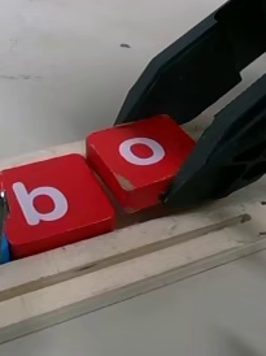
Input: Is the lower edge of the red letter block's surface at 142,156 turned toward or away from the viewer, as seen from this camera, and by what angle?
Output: 48° toward
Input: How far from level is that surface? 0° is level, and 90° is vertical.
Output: 2°
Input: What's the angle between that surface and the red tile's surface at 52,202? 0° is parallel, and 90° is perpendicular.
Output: 1°
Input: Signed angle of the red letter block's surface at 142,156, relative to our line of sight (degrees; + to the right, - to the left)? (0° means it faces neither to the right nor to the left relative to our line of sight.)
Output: 6
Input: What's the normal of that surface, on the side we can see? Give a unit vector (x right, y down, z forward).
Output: x=0.05, y=-0.72, z=-0.69
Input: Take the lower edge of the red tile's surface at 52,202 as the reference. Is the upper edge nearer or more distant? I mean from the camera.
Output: more distant
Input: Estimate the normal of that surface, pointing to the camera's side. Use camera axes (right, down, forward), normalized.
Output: x=0.07, y=-0.73, z=-0.68
